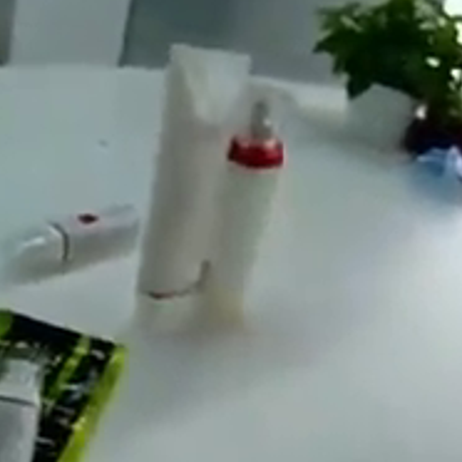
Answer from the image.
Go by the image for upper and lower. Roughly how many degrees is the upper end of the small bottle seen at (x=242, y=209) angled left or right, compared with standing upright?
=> 1° left
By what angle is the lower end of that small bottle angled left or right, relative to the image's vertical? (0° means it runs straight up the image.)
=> 13° left
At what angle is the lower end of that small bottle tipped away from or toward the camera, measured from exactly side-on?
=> 19° away
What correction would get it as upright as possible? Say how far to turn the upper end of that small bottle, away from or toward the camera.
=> turn it 4° toward the camera
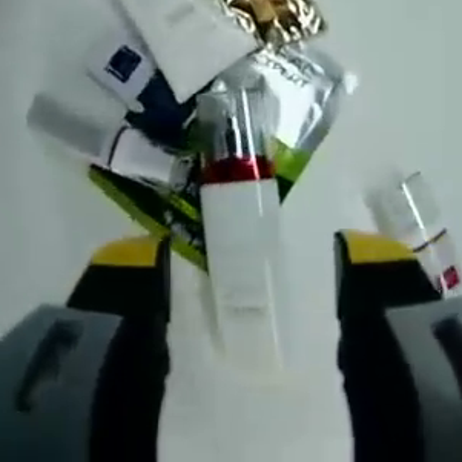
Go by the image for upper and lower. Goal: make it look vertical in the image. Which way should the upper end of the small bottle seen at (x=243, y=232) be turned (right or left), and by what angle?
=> turn it 4° right
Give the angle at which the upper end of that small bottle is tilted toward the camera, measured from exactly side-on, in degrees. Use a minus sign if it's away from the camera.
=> 8
